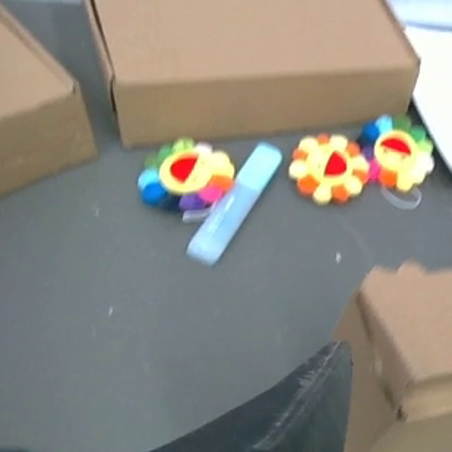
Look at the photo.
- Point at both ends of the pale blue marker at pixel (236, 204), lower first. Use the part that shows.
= (198, 261) and (275, 147)
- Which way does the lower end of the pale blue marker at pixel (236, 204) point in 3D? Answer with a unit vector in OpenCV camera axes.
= x=-0.48, y=0.73, z=-0.48
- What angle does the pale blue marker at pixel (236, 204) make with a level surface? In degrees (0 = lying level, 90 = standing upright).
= 2°
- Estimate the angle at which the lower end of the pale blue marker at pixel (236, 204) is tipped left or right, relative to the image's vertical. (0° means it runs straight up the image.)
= 34° left
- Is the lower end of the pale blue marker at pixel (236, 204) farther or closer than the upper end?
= closer
